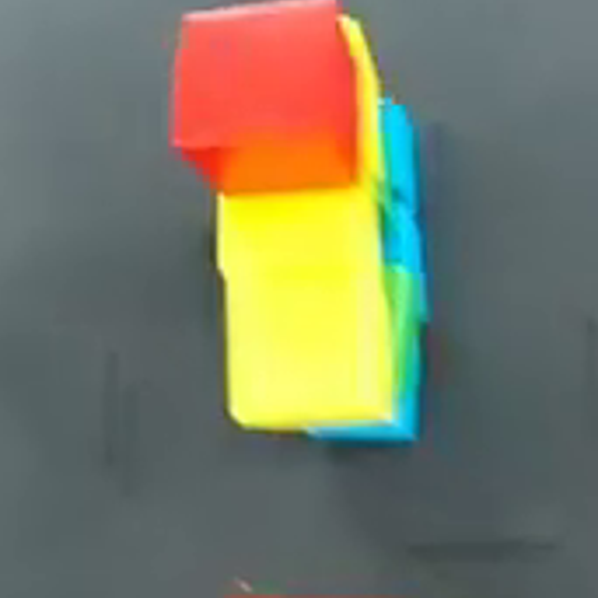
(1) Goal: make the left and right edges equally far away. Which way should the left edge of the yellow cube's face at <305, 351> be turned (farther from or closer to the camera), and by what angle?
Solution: turn it closer to the camera by 13 degrees
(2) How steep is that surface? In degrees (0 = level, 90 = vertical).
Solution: 1 degree
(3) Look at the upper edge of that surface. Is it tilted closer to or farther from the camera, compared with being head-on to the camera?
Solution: farther from the camera
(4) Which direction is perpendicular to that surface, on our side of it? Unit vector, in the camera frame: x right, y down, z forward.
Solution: (-0.23, -0.23, -0.95)
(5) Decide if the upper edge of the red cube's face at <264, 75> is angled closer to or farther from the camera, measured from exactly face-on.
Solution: farther from the camera
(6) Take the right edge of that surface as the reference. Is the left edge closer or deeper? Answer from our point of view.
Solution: deeper
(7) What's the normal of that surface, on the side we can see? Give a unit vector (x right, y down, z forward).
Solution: (-0.19, -0.21, -0.96)
